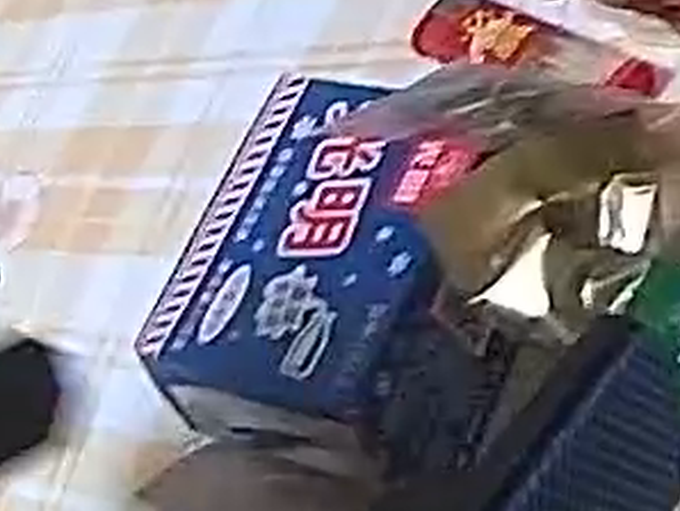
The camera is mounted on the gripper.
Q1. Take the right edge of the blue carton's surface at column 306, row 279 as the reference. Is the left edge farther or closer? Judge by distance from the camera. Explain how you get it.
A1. Normal (right, down, forward): (-0.54, -0.59, -0.60)
Result: Farther.

